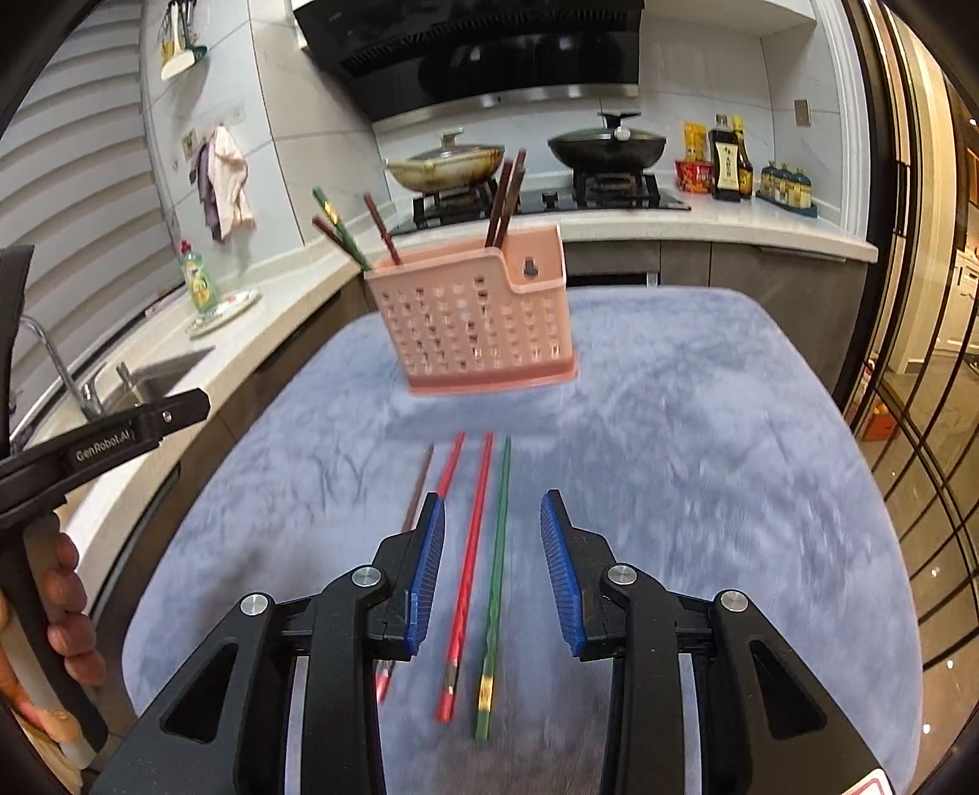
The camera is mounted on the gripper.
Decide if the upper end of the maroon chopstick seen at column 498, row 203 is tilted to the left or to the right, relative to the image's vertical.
right
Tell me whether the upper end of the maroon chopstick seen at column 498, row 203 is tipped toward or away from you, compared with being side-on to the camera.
toward
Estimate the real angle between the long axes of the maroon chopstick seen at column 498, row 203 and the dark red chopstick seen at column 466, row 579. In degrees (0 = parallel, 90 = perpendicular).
84°
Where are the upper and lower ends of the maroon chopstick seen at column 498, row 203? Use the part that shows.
column 509, row 159 and column 488, row 248
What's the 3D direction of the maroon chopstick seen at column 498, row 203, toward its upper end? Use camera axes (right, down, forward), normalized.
[0.20, -0.69, -0.69]
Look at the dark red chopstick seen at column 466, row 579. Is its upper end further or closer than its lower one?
further
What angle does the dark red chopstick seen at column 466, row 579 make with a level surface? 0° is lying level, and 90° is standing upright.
1°
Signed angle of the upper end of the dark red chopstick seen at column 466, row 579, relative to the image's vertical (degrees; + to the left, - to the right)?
-9
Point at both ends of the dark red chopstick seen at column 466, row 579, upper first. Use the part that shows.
column 490, row 433 and column 443, row 722
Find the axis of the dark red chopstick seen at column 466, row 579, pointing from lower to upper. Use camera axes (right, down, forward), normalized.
[0.11, -0.61, 0.79]
